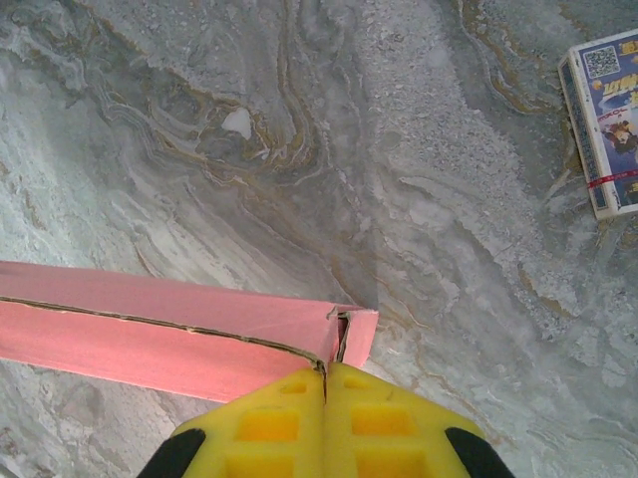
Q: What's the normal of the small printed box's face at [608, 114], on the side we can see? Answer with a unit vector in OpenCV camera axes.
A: (-0.23, -0.05, -0.97)
